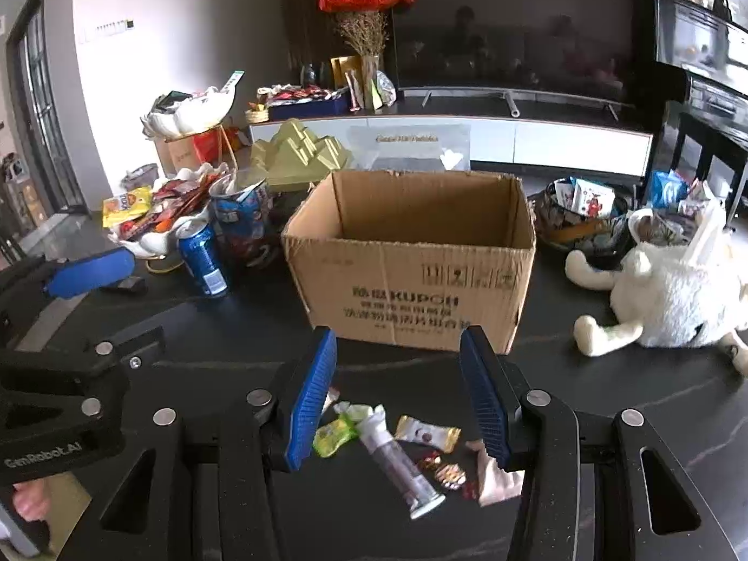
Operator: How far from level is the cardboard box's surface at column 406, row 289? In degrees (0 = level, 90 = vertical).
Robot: 87 deg.
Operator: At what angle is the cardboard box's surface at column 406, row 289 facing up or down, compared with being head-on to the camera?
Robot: 46 deg down.
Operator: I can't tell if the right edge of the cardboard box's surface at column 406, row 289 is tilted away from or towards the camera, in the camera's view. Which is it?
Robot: Towards the camera.
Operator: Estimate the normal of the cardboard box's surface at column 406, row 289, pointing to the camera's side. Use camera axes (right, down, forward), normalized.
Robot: (-0.25, 0.69, -0.68)
